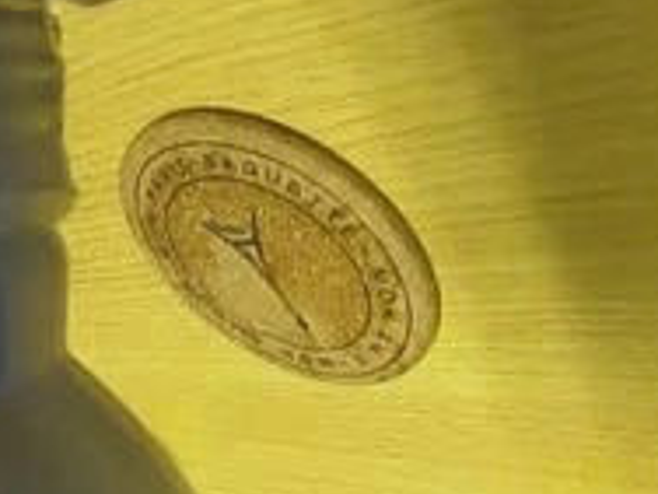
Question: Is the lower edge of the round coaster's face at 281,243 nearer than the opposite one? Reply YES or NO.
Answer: NO

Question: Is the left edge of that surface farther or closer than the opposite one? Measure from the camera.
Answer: Farther

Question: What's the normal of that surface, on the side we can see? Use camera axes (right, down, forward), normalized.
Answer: (-0.42, 0.65, -0.63)

